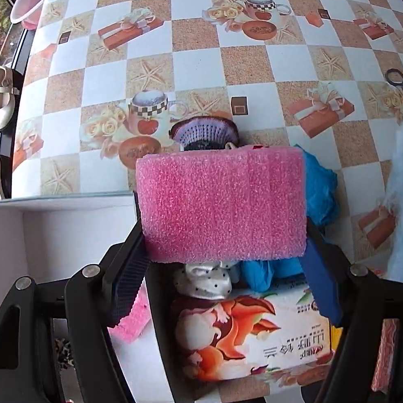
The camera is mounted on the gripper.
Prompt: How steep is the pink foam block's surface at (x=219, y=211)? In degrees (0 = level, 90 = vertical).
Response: 15 deg

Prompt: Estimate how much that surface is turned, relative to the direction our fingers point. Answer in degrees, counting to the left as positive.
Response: 1

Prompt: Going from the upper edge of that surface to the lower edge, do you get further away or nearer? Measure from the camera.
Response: Further away

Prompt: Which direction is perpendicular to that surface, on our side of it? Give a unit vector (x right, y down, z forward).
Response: (-0.09, 0.22, -0.97)

